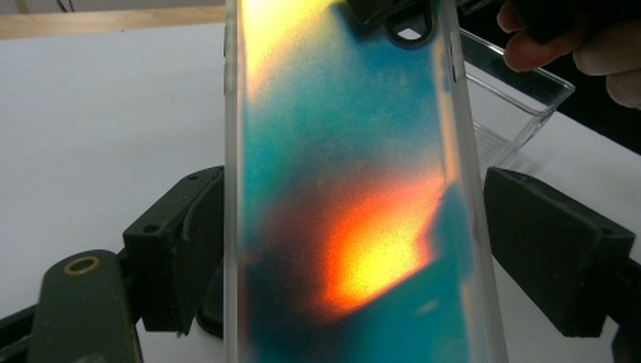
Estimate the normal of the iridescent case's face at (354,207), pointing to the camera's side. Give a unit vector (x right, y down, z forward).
[-0.06, -0.23, -0.97]

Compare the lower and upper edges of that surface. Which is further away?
upper

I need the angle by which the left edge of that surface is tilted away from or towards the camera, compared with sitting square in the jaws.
3° away

